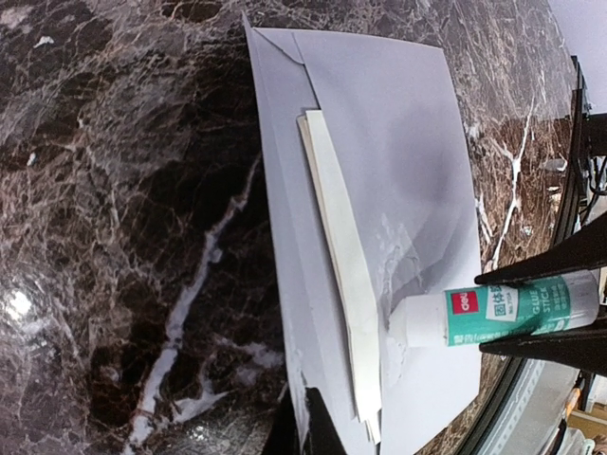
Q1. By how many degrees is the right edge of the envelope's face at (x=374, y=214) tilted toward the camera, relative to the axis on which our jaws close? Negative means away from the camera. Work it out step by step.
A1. Normal (right, down, forward): [0.51, 0.03, -0.86]
Line between the fingertips: [1.00, -0.02, 0.01]
Result: -30

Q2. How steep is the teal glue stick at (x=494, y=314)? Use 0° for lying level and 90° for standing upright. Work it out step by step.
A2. Ends: left (x=389, y=324); right (x=599, y=297)
Axis, right to left (right, down, forward): [-0.93, 0.12, 0.35]
Up: [0.51, 0.04, -0.86]
Result: 50°

